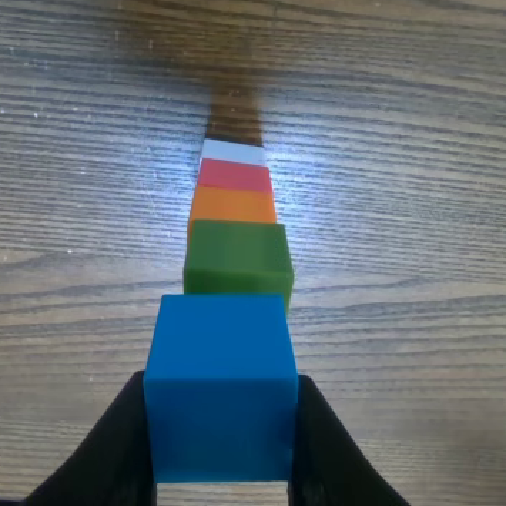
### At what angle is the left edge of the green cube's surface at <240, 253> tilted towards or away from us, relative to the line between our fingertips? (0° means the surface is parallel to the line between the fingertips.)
Towards by 2°

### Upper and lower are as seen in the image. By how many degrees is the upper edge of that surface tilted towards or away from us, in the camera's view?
Away by 53°

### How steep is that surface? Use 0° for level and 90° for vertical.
82°

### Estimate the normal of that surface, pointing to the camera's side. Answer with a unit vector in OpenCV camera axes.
[0.09, -0.80, -0.59]

